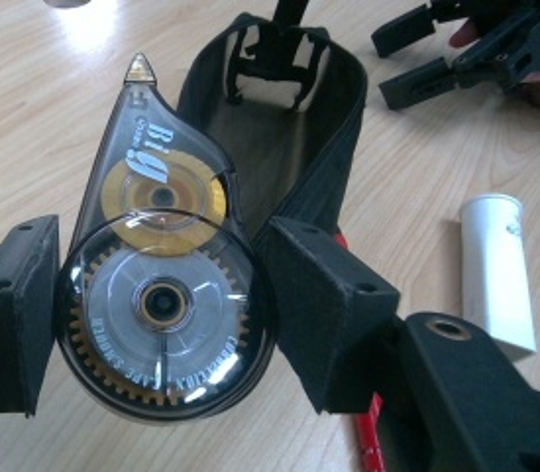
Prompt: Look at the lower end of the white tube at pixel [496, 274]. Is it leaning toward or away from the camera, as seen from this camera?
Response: Toward.

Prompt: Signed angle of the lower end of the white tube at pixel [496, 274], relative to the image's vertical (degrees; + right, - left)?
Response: 9

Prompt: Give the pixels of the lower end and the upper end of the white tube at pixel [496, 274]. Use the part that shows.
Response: [509, 358] and [484, 195]

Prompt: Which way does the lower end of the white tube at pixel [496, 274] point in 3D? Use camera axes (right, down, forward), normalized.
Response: x=-0.16, y=0.77, z=-0.62

